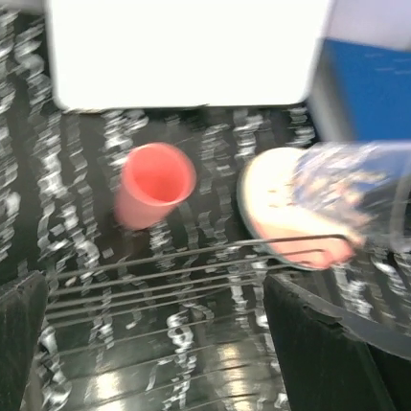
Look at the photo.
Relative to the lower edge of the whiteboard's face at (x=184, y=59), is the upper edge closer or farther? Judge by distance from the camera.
Closer.
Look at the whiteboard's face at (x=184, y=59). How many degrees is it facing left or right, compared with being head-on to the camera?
21° right.
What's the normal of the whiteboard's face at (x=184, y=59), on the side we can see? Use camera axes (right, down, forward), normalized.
x=0.39, y=0.47, z=-0.79
